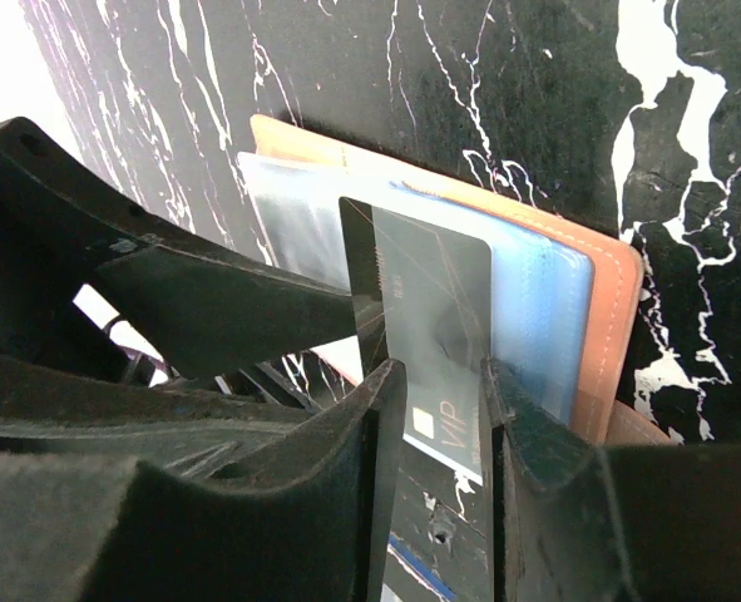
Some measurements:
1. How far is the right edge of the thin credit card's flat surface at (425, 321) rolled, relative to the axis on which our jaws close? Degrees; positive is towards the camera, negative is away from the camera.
41
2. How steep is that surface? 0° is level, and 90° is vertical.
6°
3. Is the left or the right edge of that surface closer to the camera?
The right edge
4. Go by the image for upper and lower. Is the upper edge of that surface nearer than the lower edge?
Yes
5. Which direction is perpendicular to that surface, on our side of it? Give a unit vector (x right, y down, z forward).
[-0.74, 0.40, -0.53]
